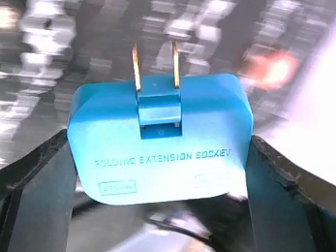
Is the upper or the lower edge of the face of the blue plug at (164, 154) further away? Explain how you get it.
Normal (right, down, forward): [0.08, 0.66, -0.75]
Result: the lower edge

